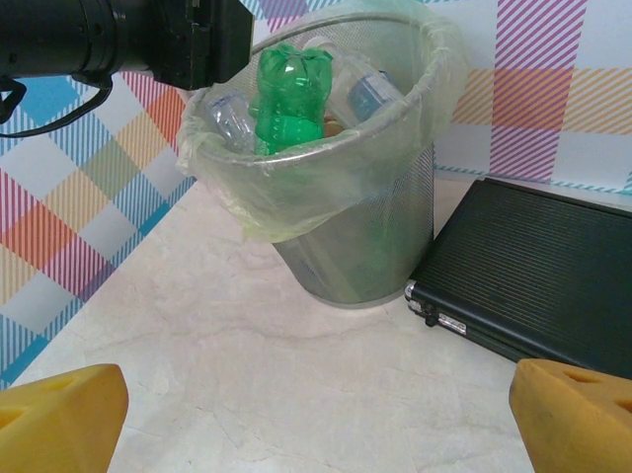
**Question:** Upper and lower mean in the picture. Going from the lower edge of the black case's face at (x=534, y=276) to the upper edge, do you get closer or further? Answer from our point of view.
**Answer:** further

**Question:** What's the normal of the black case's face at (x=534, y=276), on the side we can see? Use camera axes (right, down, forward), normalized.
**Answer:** x=-0.29, y=-0.62, z=-0.73

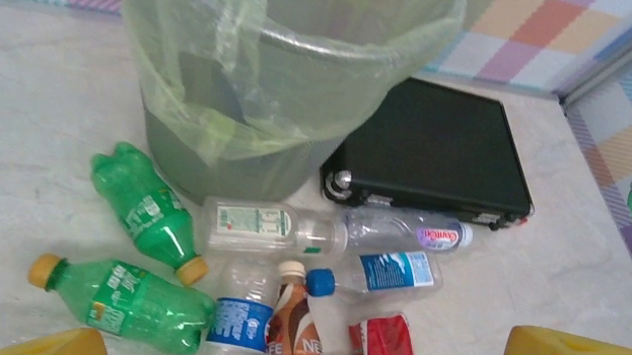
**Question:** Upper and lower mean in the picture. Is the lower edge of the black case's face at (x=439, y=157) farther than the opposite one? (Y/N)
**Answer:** N

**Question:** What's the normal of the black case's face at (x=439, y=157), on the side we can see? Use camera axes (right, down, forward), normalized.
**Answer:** x=0.35, y=-0.47, z=-0.81

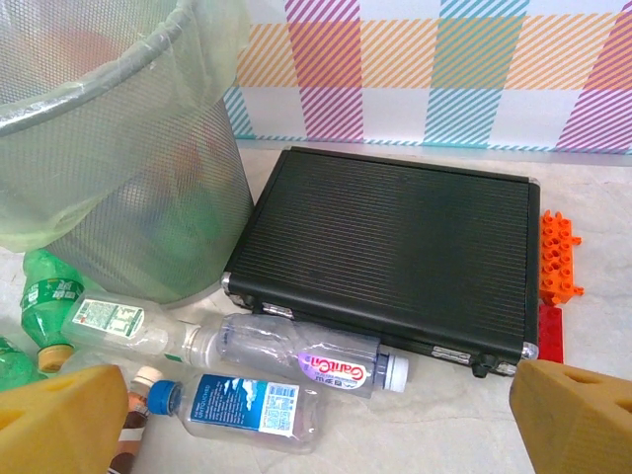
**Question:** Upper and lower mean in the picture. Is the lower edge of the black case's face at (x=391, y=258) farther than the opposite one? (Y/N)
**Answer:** N

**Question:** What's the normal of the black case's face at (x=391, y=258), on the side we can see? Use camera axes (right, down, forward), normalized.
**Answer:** x=-0.13, y=-0.55, z=-0.82

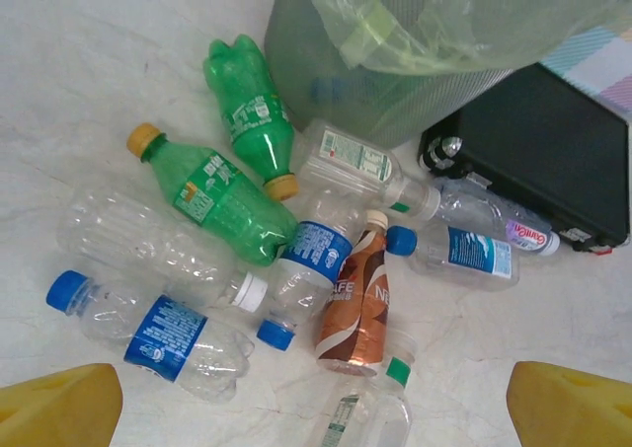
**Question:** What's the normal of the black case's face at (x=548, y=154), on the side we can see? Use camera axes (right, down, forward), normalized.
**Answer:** x=0.37, y=-0.26, z=-0.89

